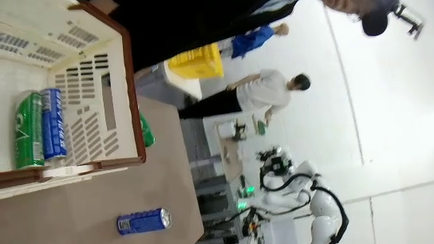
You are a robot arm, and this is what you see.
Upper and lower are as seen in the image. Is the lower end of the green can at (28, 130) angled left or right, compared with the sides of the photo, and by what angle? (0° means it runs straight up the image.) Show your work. Ends: lower (29, 168); upper (30, 92)
Result: left by 1 deg
